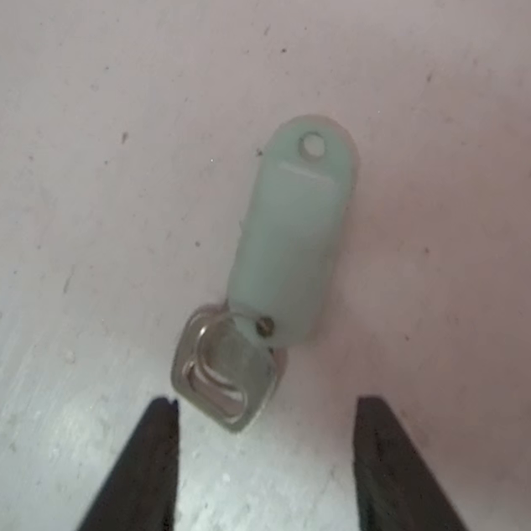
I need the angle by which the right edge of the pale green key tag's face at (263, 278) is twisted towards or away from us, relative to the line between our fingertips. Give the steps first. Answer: Normal (right, down, forward): x=-0.23, y=0.12, z=-0.97
Line between the fingertips: x=1.00, y=-0.01, z=0.02
Result: 15° towards us.
